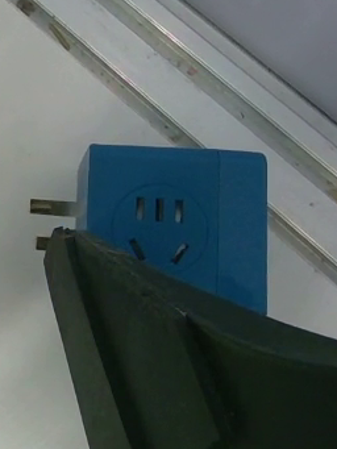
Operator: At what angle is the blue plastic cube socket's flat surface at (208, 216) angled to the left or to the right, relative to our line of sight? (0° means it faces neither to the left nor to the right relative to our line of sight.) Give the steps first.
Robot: Normal (right, down, forward): (0.22, -0.06, -0.97)
Result: right by 16 degrees
